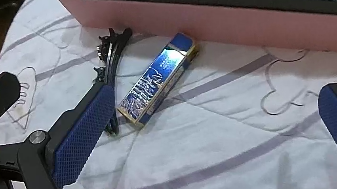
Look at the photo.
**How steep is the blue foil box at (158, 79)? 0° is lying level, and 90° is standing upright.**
1°

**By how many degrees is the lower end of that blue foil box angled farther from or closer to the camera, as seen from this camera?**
closer to the camera by 5°

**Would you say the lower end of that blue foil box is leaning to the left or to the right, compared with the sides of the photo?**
to the left

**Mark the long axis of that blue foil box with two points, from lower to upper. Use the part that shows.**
(127, 121) and (188, 37)

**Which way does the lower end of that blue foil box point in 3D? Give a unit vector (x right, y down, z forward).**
(-0.58, 0.81, -0.06)

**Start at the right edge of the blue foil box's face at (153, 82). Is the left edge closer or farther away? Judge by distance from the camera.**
farther away

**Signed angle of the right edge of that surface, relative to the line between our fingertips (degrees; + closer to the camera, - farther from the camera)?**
5

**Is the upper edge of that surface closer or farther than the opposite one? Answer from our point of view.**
farther

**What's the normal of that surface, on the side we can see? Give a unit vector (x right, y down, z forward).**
(-0.25, -0.26, -0.93)

